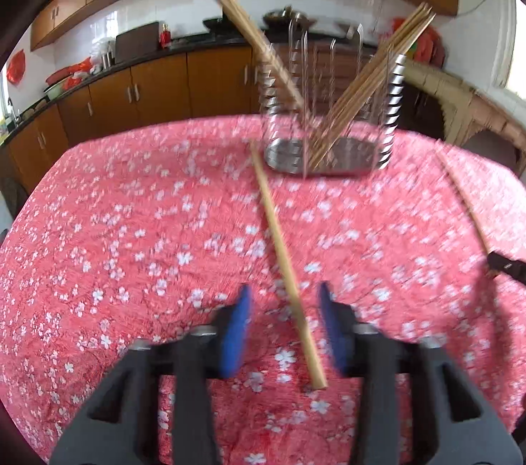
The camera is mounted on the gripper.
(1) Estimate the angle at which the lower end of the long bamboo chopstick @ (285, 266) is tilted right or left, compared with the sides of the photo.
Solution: right by 16°
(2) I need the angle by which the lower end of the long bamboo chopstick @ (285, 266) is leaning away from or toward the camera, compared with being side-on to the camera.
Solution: toward by 42°
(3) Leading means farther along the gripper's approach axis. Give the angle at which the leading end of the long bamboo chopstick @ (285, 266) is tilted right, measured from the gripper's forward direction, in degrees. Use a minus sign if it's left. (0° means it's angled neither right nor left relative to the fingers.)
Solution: -16
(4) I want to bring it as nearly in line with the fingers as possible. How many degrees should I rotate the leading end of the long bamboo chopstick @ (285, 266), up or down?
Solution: turn it down by 36°
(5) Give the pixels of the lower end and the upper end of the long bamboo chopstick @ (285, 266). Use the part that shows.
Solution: (320, 389) and (252, 141)
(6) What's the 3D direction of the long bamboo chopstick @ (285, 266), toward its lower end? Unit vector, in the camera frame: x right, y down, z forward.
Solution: (0.17, 0.76, -0.62)
